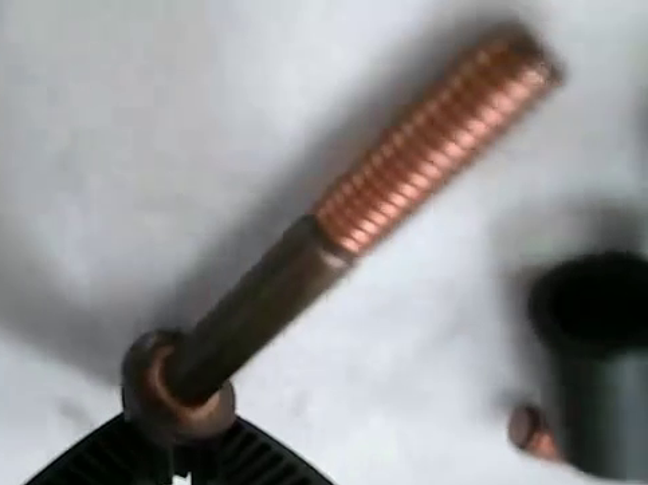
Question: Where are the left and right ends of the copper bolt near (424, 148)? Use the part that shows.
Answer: (327, 236) and (538, 46)

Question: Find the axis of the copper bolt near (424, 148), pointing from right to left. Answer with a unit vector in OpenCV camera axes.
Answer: (-0.67, 0.61, 0.42)

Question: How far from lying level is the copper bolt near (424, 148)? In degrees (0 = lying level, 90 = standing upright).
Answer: 3 degrees

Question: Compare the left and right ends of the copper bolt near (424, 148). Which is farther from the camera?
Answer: the left end

